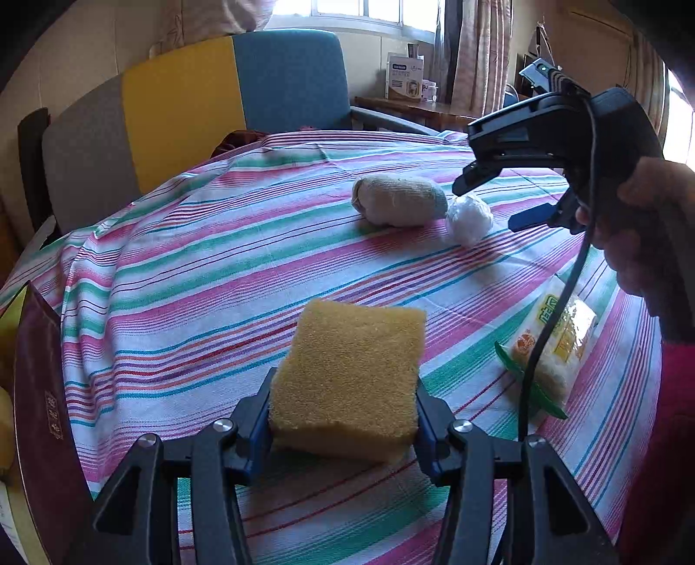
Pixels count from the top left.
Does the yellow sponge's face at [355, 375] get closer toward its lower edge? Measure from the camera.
Yep.

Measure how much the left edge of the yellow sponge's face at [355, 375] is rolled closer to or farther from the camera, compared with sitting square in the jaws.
Farther from the camera by 1°.

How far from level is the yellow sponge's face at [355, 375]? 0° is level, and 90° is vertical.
2°.

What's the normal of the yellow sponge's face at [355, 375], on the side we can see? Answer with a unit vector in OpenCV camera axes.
[0.01, -0.72, -0.70]

